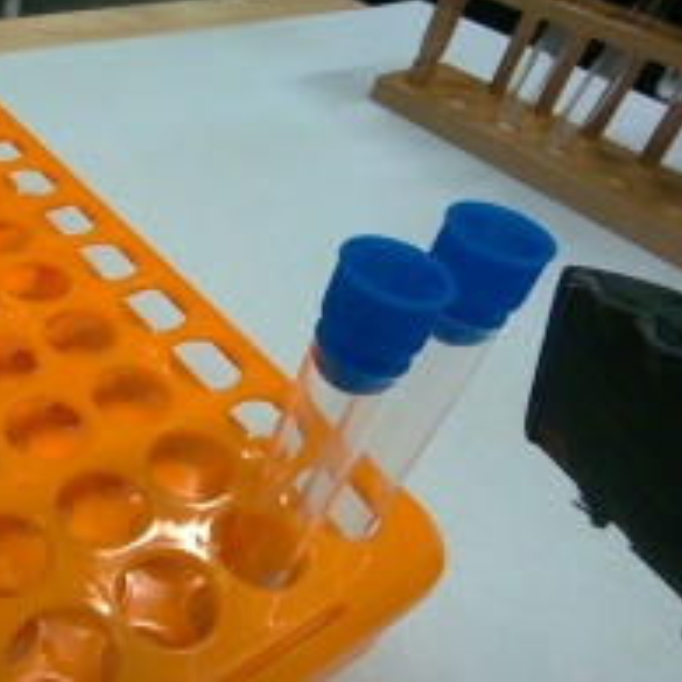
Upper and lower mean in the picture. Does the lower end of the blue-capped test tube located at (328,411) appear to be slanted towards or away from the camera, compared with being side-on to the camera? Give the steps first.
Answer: Ends: lower (245,579); upper (409,246)
Axis, upper to lower (right, down, forward): x=-0.30, y=0.67, z=0.68
Result: Away.
